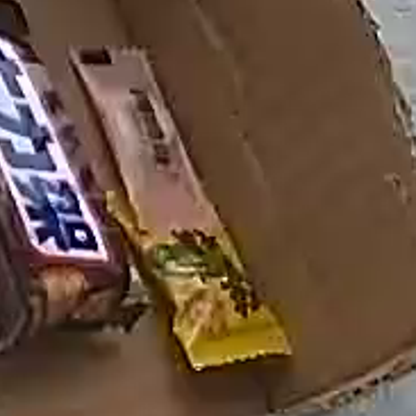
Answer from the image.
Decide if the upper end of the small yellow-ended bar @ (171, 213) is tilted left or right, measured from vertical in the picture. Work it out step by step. Ends: upper (95, 45); lower (242, 382)
Result: left
